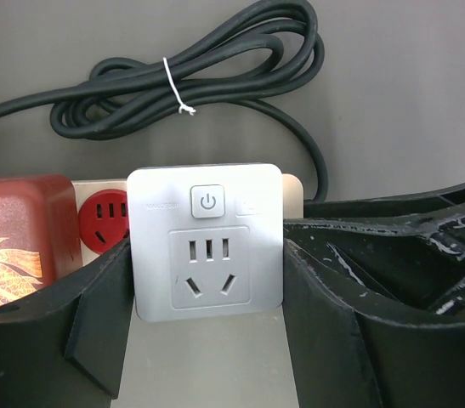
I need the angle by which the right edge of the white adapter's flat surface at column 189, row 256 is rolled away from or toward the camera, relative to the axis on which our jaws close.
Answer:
6° away
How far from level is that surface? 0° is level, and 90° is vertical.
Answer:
6°
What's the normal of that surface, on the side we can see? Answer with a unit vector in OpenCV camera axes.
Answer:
x=0.17, y=0.04, z=-0.98
